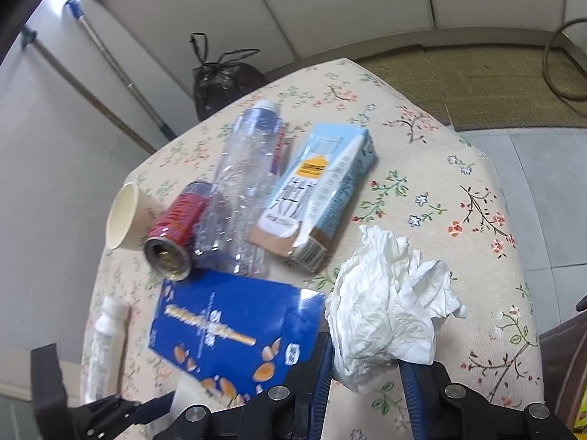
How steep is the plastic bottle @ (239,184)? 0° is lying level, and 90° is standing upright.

0°.

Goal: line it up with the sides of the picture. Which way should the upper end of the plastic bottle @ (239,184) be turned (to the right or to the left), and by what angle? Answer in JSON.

{"turn": "left", "degrees": 18}

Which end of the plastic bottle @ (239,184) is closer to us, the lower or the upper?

The lower end.

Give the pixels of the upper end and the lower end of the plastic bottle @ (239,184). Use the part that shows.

(271,101) and (216,271)

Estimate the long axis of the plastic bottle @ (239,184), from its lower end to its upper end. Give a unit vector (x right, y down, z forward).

x=0.17, y=-0.90, z=0.41

